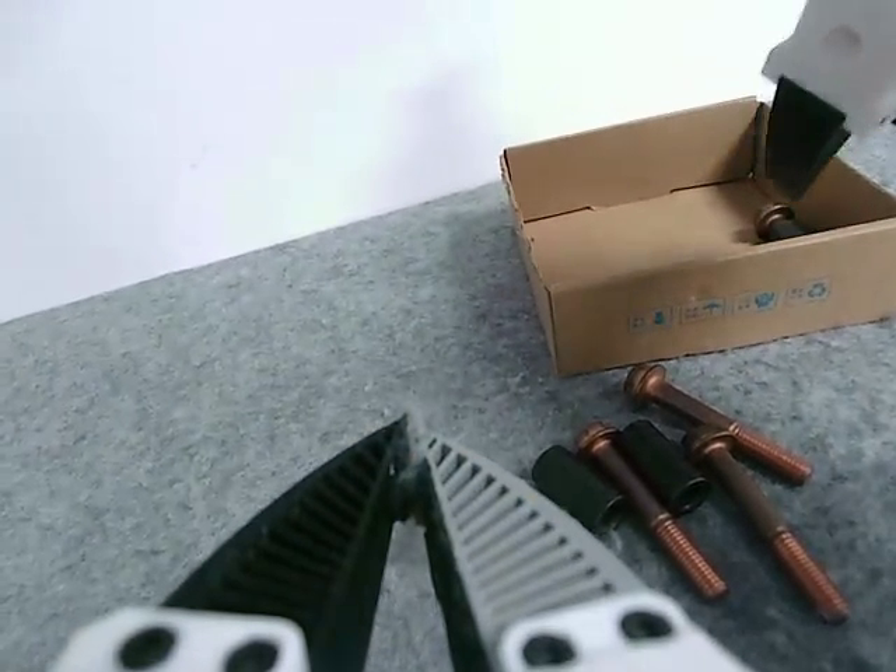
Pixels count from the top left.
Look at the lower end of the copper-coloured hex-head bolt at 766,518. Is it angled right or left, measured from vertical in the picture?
Right.
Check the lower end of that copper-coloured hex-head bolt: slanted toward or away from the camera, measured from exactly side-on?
Toward.
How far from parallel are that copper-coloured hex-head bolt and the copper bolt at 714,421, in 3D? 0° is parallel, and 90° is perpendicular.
26 degrees.
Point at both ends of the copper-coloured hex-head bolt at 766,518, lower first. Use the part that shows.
840,622 and 700,426
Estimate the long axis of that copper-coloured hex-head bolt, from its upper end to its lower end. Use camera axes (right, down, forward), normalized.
[0.23, 0.63, -0.74]
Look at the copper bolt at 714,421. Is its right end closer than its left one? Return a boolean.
True
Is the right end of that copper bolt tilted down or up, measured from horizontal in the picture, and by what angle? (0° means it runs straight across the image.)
30 degrees down.
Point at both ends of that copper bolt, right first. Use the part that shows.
809,476 and 630,371
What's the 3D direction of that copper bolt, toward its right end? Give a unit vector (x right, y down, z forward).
[0.63, 0.44, -0.64]
